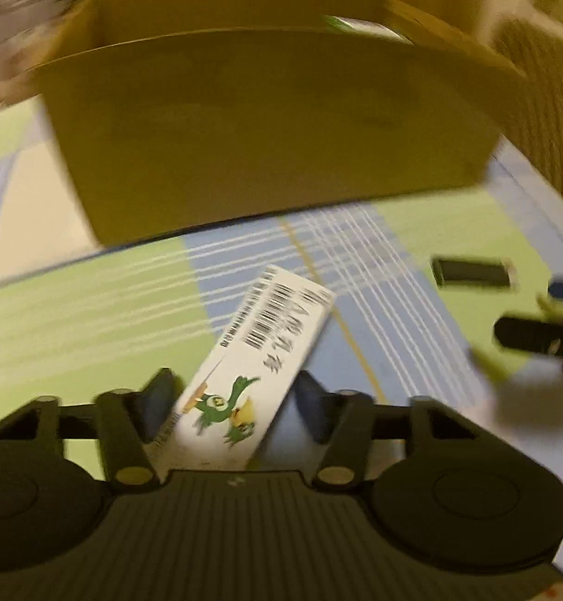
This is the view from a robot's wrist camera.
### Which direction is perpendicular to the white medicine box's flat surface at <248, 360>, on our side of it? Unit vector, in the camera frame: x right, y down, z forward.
[0.07, -0.57, -0.82]

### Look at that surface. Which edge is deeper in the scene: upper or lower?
upper

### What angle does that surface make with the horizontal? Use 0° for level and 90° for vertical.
6 deg

